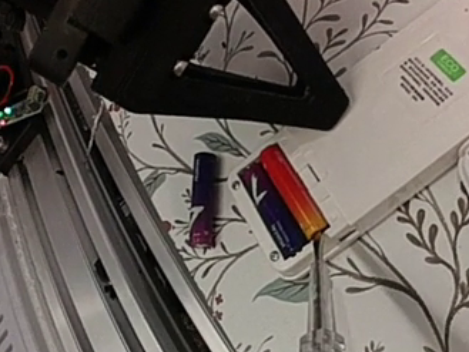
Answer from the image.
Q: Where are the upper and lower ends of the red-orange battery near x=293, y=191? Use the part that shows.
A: x=266, y=148 and x=320, y=234
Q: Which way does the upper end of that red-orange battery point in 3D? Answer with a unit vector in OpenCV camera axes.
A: [-0.41, -0.74, 0.53]
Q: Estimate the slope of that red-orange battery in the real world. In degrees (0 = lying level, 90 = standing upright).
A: 2 deg
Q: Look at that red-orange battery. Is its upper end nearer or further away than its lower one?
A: further away
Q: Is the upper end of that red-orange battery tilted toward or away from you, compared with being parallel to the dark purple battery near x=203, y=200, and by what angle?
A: 7 deg away
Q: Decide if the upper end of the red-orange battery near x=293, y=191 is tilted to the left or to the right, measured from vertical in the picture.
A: left
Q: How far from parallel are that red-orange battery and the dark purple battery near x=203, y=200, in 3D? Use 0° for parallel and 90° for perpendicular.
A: 29 deg
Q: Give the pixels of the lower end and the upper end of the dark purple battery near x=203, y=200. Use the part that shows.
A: x=201, y=248 and x=206, y=153
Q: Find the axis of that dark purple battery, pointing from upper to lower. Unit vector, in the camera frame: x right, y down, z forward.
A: [-0.03, 0.92, -0.38]
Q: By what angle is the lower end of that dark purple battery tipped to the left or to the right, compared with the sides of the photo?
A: 3 deg left
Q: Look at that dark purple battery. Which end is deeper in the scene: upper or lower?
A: upper
